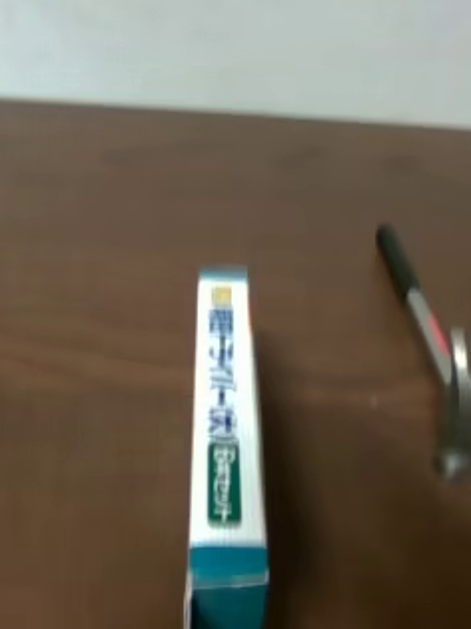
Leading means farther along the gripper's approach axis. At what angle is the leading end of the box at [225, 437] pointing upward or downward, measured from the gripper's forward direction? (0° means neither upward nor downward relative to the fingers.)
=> 9 degrees up.
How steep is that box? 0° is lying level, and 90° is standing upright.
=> 3 degrees.
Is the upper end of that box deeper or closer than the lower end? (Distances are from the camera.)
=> Deeper.
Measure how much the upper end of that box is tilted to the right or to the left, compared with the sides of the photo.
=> 0 degrees.
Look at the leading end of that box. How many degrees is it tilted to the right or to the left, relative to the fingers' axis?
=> 0 degrees.
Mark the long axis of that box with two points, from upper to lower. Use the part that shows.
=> [225, 268] and [225, 628]
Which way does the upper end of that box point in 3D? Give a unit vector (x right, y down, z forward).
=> [-0.01, -0.61, 0.80]
